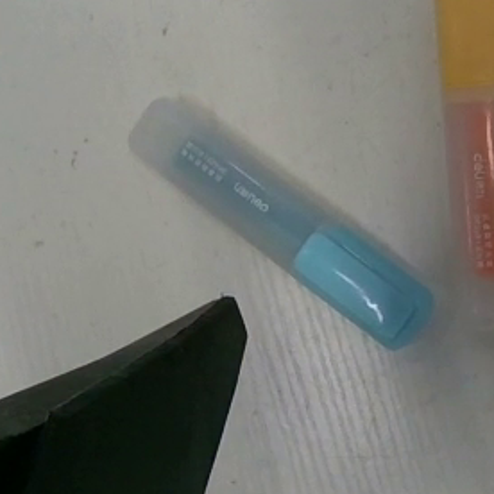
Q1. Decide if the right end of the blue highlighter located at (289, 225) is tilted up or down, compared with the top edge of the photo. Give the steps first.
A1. Ends: right (423, 328); left (143, 113)
Result: Down.

